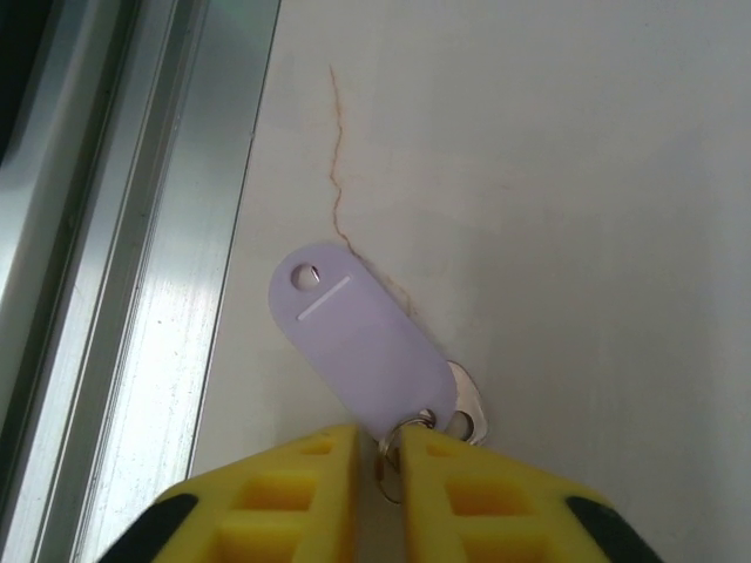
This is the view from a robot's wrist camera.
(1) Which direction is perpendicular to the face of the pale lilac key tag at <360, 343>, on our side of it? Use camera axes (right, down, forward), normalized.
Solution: x=0.09, y=-0.17, z=-0.98
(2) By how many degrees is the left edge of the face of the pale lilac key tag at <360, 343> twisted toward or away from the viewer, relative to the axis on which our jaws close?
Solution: toward by 5°
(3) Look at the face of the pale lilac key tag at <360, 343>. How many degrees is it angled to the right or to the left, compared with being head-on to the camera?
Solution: right by 3°
